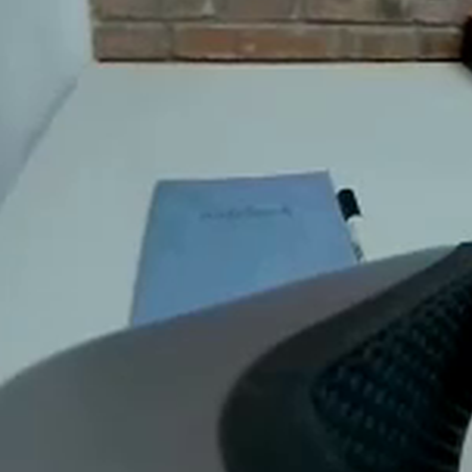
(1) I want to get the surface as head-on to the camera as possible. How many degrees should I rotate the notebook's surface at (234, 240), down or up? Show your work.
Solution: Normal (right, down, forward): [-0.08, -0.75, -0.65]
Result: turn it down by 49 deg
